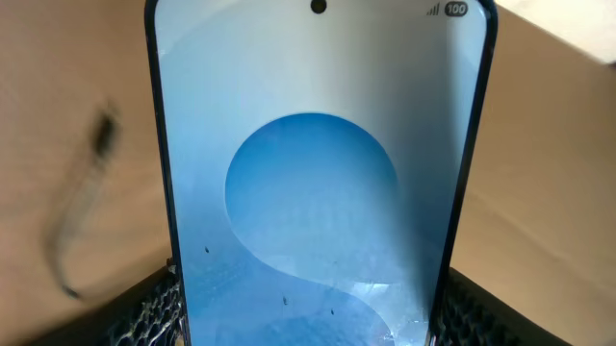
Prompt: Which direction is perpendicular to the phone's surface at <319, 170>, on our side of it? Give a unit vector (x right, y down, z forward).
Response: x=-0.04, y=0.31, z=-0.95

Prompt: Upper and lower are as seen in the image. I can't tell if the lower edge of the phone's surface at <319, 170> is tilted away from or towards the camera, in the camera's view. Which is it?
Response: away from the camera

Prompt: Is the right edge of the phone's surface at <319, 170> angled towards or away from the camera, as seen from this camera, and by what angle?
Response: 0°

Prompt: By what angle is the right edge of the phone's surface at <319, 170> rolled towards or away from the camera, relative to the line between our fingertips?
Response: towards the camera by 2°

